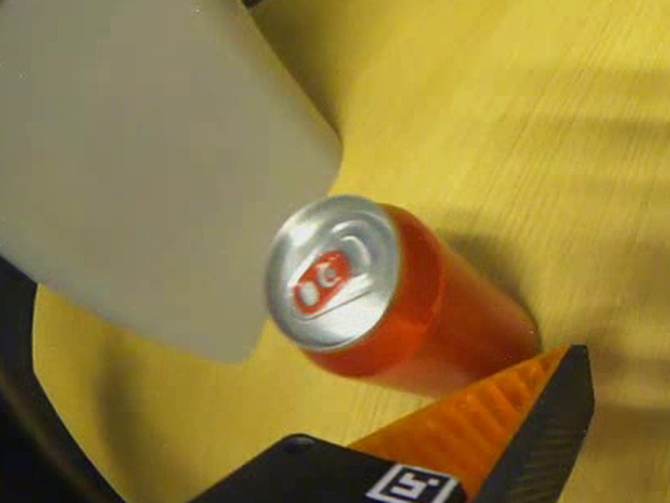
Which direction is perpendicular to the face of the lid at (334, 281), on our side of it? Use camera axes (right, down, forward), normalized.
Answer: x=-0.55, y=-0.35, z=-0.75
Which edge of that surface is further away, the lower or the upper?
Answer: upper
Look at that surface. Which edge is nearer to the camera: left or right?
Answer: right
